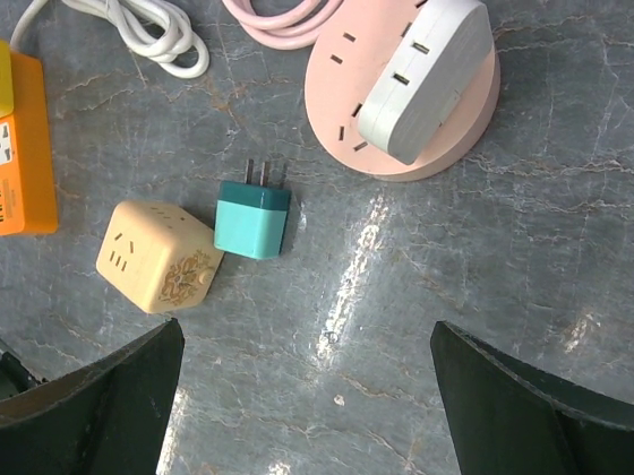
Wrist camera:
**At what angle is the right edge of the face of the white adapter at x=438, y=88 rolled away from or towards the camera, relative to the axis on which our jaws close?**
46 degrees away from the camera

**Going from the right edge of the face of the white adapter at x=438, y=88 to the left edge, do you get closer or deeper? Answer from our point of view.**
Closer

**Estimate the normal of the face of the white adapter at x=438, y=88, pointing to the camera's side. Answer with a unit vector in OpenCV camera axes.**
[0.72, 0.58, -0.38]

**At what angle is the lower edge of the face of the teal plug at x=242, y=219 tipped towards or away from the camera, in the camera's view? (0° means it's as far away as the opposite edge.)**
0 degrees

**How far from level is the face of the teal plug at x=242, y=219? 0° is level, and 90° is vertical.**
2 degrees

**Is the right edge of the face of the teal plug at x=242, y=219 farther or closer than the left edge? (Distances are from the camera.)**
Closer

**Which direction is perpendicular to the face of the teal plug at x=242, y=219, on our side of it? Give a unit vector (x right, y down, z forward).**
[-0.44, 0.03, -0.90]

